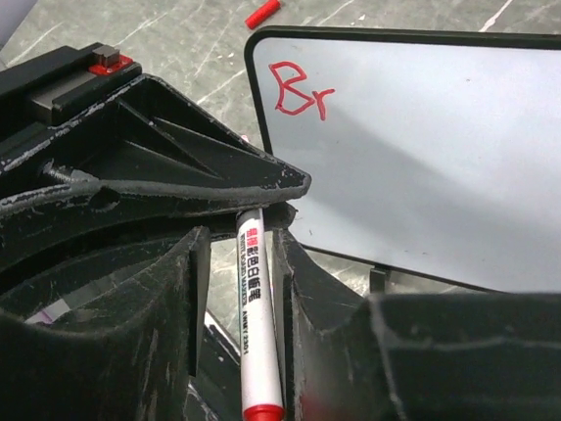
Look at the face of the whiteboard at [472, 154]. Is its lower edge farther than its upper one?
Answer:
Yes.
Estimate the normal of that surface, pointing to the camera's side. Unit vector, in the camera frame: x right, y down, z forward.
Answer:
x=-0.36, y=0.74, z=-0.57
